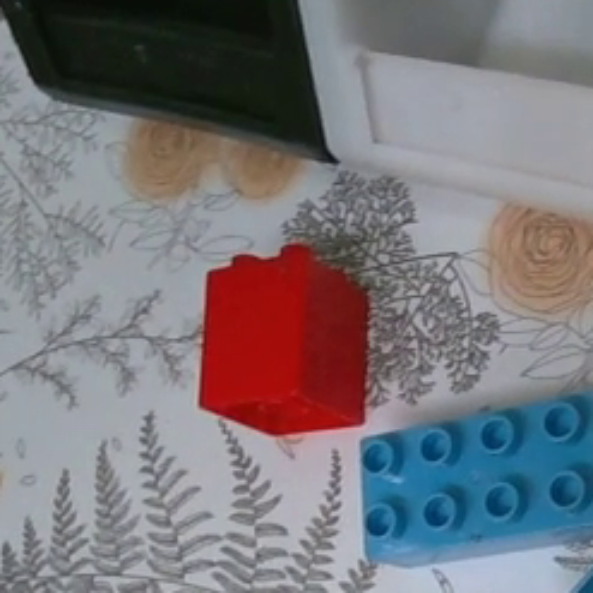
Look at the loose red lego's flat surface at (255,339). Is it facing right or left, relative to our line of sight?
left
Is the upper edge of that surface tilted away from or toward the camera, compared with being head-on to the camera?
away
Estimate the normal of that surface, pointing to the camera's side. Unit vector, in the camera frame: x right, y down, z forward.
(-0.58, -0.36, -0.74)
